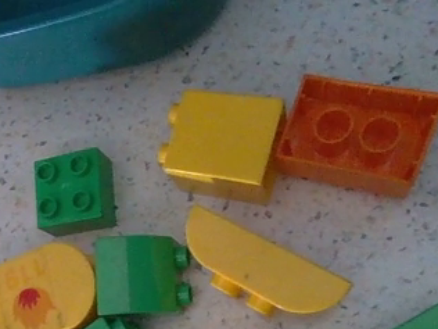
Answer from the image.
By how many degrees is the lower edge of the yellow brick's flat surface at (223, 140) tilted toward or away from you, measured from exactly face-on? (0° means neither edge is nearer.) 20° toward
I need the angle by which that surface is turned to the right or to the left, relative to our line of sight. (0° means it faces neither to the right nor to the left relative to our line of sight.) 10° left
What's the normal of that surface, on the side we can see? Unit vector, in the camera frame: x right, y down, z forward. x=-0.17, y=-0.31, z=-0.94
